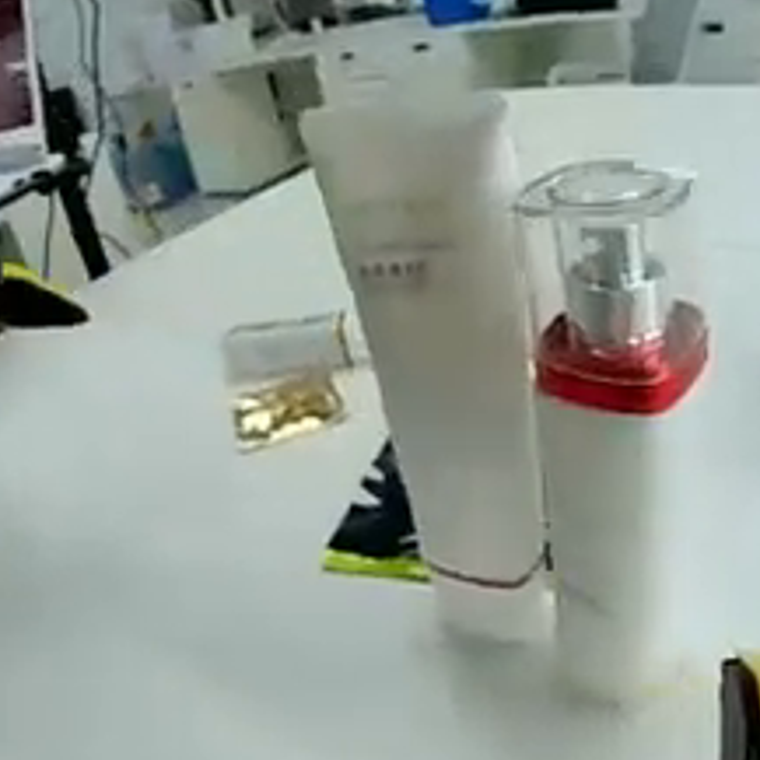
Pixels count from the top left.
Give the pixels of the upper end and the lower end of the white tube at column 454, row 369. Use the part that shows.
column 395, row 91 and column 503, row 649
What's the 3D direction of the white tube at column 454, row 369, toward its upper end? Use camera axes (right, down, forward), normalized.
x=-0.21, y=-0.87, z=-0.45
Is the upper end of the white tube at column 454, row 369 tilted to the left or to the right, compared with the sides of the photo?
to the left
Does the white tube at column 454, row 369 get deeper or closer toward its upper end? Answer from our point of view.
closer
